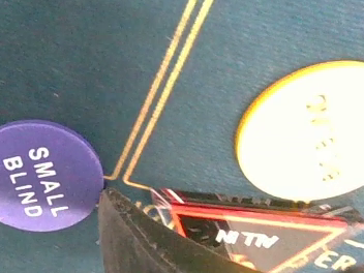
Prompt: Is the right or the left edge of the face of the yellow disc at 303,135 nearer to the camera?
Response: left

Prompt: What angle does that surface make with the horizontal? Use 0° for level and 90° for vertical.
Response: 2 deg

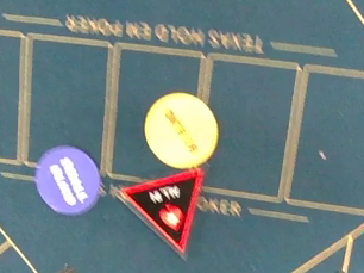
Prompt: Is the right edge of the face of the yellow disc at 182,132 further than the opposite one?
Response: no

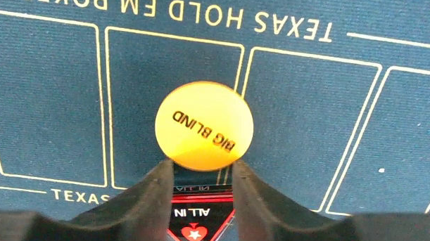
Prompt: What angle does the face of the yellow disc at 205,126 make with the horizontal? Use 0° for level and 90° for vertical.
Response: 3 deg

